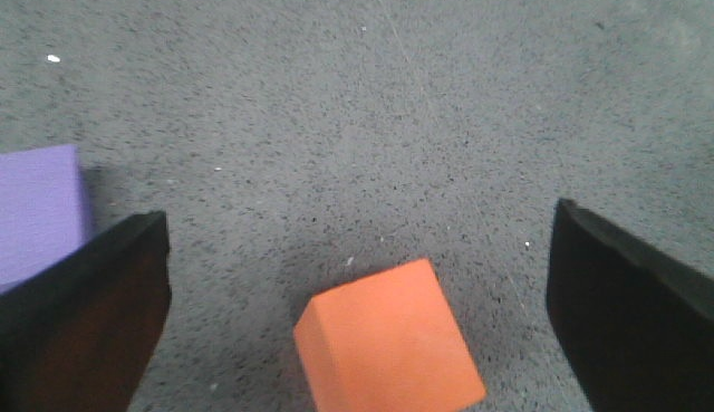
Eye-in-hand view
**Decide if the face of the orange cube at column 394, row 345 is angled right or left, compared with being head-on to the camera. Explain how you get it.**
Normal (right, down, forward): (0.22, -0.48, -0.85)
Result: Right

